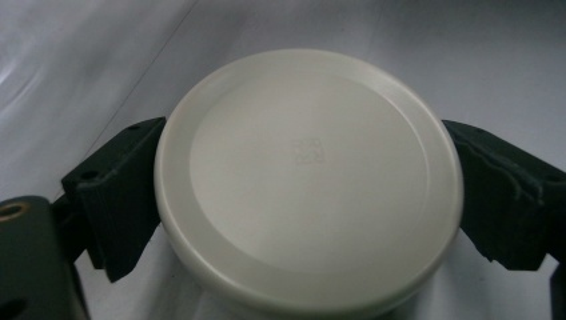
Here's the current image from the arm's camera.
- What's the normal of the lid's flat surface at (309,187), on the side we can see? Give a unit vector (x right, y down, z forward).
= [0.01, -0.45, -0.89]
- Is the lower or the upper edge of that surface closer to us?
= Lower
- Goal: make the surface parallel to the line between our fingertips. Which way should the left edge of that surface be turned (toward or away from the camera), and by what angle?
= Turn it 1 deg away from the camera
